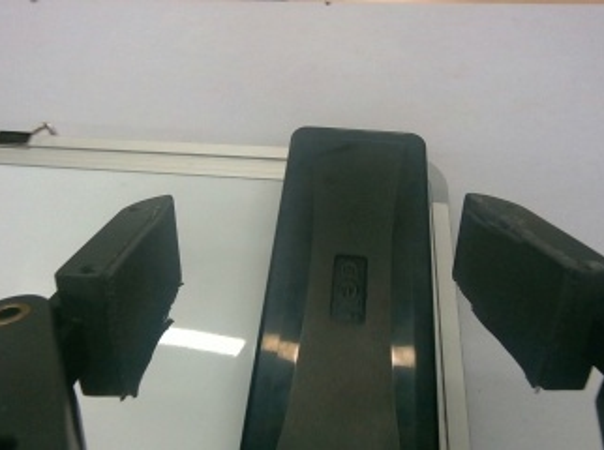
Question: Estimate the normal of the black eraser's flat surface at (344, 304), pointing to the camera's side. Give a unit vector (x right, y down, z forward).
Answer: x=-0.02, y=-0.49, z=-0.87

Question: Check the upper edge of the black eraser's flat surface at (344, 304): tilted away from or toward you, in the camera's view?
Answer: away

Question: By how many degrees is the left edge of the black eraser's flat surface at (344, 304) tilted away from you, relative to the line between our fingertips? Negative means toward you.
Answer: 3

